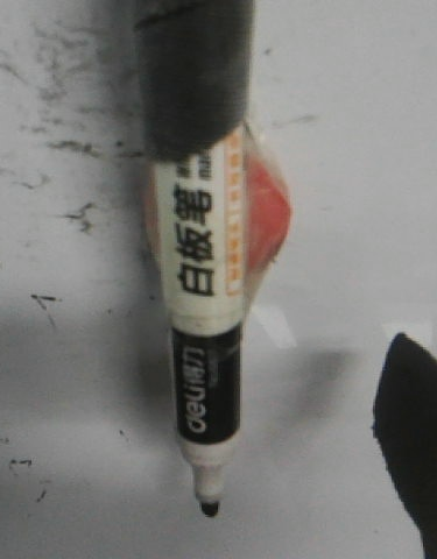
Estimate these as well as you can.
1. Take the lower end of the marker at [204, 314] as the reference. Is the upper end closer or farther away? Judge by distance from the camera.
closer
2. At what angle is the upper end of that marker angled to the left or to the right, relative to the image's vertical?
left by 2°
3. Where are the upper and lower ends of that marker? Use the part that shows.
[198, 128] and [210, 516]
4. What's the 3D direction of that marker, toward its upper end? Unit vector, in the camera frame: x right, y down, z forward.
x=-0.01, y=-0.88, z=-0.48
